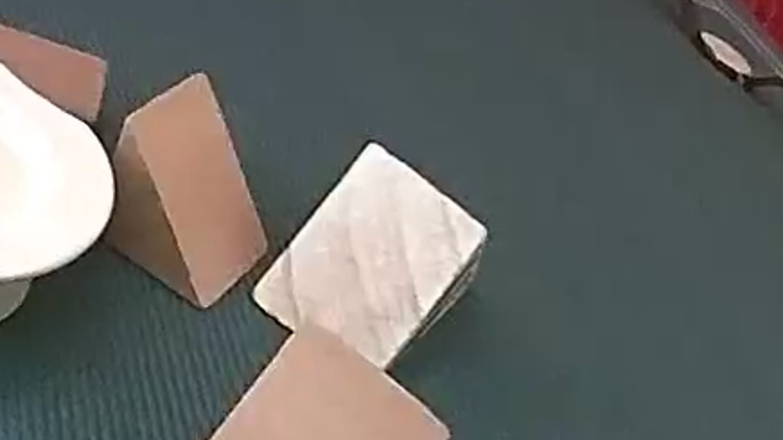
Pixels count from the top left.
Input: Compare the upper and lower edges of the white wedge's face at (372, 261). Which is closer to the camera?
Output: The lower edge.
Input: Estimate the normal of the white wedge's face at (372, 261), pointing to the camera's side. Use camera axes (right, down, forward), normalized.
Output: x=0.03, y=-0.29, z=-0.96
